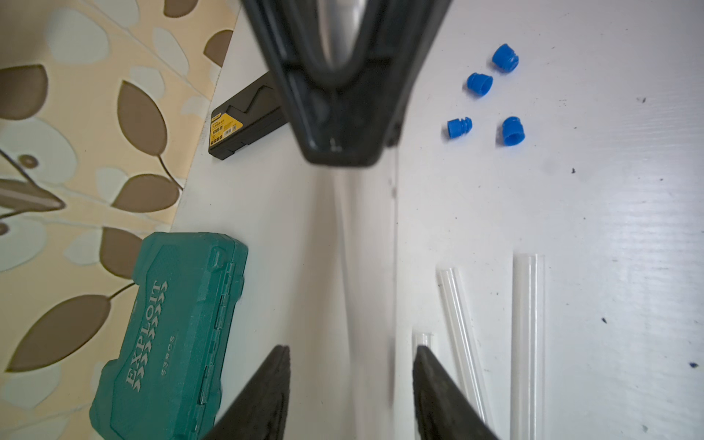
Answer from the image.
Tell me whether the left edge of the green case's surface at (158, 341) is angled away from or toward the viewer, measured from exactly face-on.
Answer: Away from the viewer
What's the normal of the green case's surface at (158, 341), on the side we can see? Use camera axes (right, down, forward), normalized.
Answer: [-0.45, -0.27, -0.85]
